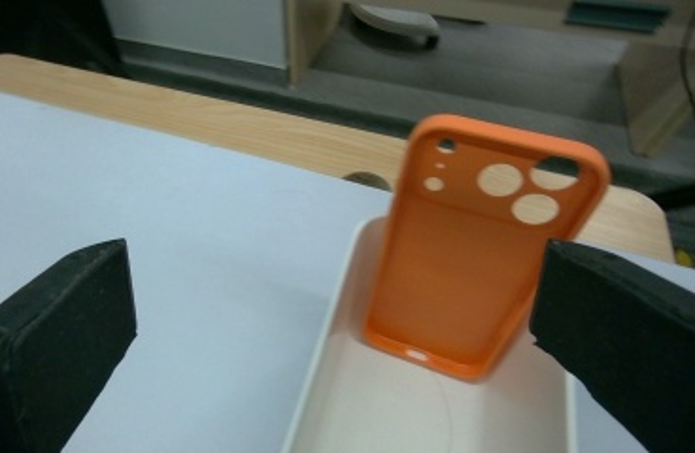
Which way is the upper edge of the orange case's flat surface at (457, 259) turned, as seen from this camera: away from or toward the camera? Toward
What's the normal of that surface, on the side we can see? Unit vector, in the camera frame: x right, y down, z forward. [-0.24, 0.59, -0.77]
